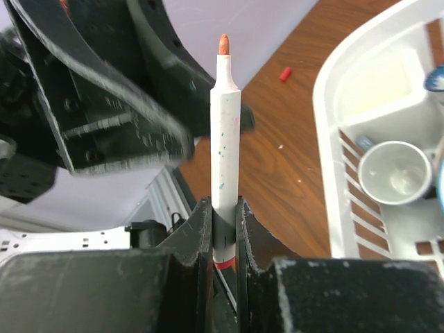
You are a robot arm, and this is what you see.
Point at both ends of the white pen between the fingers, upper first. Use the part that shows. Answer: (225, 34) and (224, 268)
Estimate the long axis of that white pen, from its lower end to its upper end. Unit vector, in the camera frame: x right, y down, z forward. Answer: [0.00, -0.94, -0.33]
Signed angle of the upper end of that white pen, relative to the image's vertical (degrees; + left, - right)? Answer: 0
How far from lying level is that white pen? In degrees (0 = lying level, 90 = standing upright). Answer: 36°
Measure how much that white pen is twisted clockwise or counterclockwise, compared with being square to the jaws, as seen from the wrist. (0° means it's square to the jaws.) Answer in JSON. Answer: {"direction": "none", "degrees": 0}
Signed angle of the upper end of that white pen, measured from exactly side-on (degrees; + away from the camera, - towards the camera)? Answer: -20
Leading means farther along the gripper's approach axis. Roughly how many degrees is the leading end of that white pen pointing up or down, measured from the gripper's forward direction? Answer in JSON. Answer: {"direction": "up", "degrees": 60}
